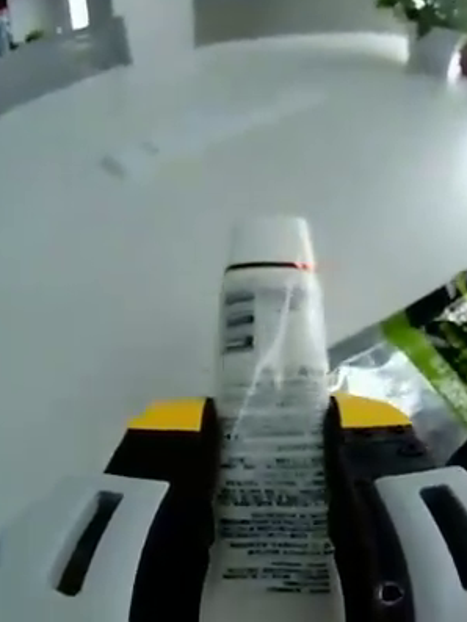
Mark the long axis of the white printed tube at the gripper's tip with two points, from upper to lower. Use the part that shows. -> (272, 218) and (271, 593)
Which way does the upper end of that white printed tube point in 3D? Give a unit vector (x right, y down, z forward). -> x=0.06, y=-0.84, z=0.53
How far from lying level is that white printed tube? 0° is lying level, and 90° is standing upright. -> 4 degrees
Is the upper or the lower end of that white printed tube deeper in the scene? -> upper
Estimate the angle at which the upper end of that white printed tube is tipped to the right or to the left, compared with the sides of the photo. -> 0 degrees
